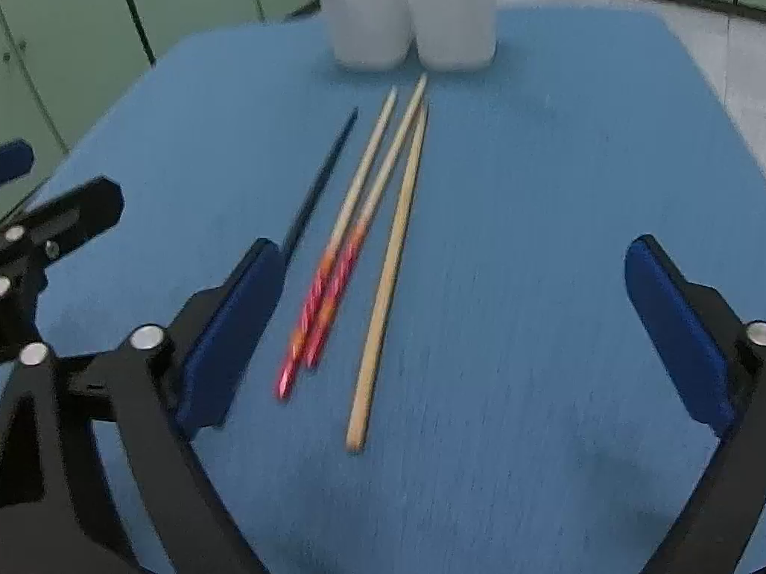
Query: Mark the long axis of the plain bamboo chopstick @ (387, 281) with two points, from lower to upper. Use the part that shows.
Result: (352, 452) and (426, 107)
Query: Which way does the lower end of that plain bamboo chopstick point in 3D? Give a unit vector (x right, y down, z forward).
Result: (-0.19, 0.83, -0.53)
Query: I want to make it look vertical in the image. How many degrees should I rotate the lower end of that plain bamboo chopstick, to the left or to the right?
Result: turn it 12 degrees right
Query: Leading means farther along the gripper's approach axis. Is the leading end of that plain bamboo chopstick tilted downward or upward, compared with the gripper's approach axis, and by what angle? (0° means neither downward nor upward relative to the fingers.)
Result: 20 degrees up
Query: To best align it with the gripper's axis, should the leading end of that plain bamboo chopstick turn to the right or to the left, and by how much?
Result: turn it 5 degrees left
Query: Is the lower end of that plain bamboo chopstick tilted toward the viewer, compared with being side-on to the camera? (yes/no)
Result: yes
